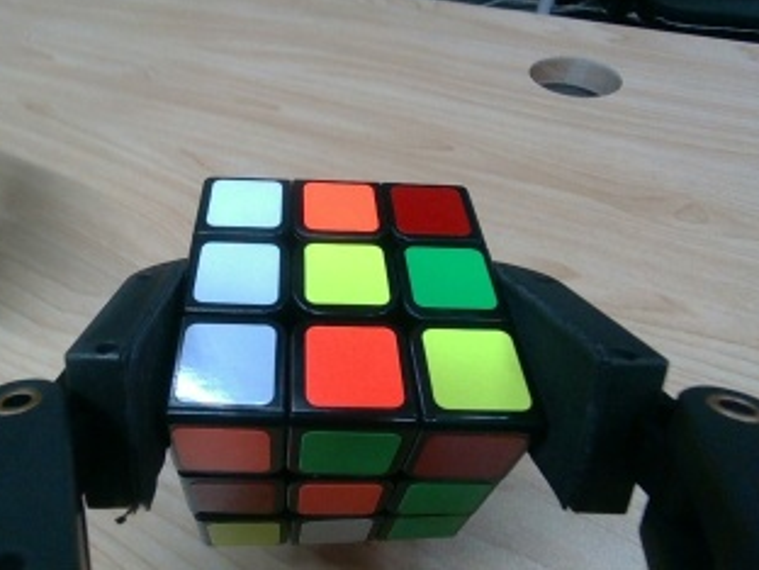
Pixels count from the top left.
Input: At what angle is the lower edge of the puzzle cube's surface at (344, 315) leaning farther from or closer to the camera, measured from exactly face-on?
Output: Closer to the camera by 37 degrees
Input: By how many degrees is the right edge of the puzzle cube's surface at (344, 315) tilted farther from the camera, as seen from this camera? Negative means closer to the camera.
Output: 9
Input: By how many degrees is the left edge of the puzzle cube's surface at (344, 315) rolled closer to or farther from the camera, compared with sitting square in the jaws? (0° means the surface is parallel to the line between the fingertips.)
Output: Closer to the camera by 2 degrees
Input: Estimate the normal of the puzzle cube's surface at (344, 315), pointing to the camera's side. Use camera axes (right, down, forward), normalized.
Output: [0.17, -0.64, -0.75]
